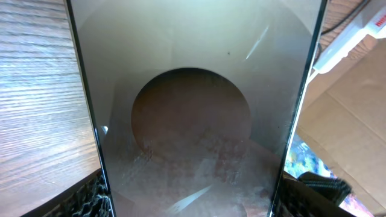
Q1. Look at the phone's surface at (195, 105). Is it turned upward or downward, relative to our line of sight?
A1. down

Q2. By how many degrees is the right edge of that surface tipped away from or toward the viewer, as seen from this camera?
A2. toward by 2 degrees

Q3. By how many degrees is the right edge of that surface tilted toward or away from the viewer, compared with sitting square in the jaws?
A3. toward by 2 degrees

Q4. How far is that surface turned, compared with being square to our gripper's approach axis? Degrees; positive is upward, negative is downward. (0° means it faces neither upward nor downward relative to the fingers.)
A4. 2

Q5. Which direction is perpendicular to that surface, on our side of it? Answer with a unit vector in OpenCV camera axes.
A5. x=-0.04, y=0.40, z=-0.92

